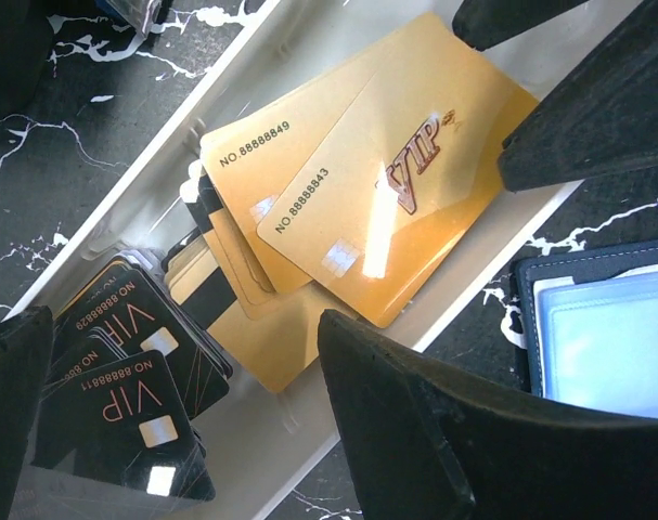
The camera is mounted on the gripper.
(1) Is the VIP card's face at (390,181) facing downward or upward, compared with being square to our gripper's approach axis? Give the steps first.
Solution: Normal (right, down, forward): x=0.23, y=0.08, z=-0.97
Fingers: x=-0.18, y=-0.76, z=0.62
Result: up
